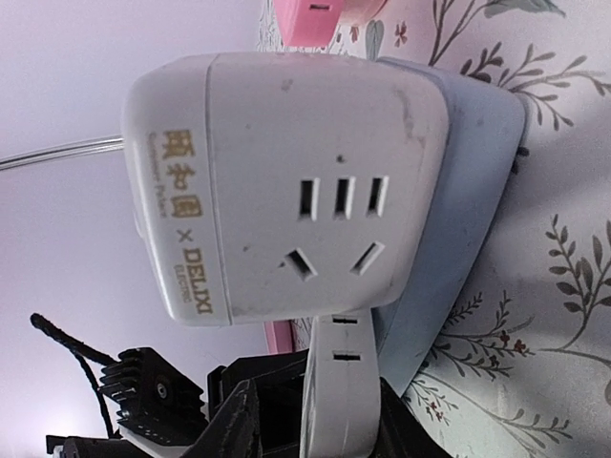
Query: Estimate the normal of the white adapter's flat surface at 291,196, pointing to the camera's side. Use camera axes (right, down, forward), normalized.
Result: [0.19, 0.54, -0.82]
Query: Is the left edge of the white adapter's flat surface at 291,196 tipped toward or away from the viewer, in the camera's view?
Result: Toward the viewer.
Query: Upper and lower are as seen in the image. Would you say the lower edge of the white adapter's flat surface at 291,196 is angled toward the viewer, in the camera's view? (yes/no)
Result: No.
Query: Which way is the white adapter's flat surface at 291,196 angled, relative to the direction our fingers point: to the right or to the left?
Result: To the right.
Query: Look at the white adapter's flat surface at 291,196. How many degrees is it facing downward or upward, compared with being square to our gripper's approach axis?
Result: 8 degrees downward.
